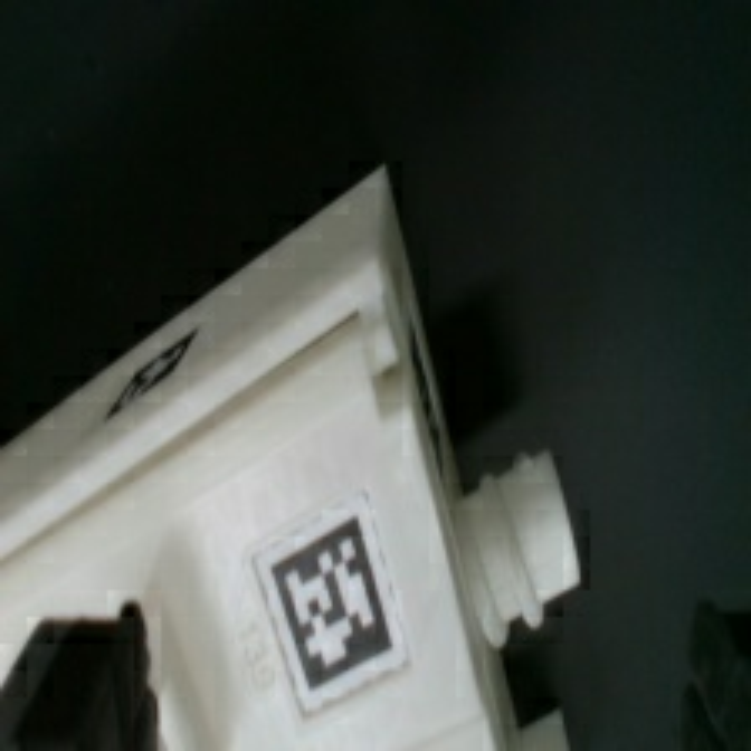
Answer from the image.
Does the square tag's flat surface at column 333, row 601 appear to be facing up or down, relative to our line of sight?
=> down
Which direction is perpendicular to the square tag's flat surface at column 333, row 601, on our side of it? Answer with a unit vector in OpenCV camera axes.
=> (-0.06, 0.37, -0.93)
